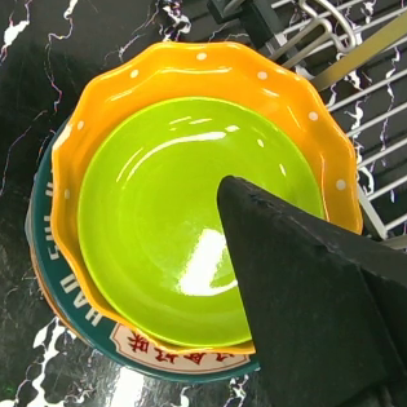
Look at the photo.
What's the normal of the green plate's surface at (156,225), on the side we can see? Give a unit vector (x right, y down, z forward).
(0.30, -0.06, -0.95)
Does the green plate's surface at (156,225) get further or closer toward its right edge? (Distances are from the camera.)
Further.
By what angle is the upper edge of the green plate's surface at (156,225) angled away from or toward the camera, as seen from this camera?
1 degree away.
